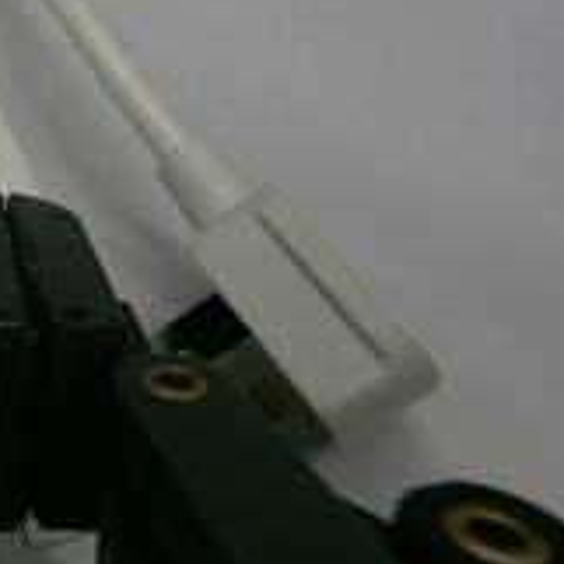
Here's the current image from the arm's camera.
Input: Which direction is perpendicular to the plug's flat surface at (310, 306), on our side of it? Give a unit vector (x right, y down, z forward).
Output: [-0.10, -0.23, -0.97]
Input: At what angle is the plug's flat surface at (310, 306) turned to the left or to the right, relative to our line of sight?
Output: 4 deg to the left
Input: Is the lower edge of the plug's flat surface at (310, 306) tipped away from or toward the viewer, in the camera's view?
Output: toward the viewer
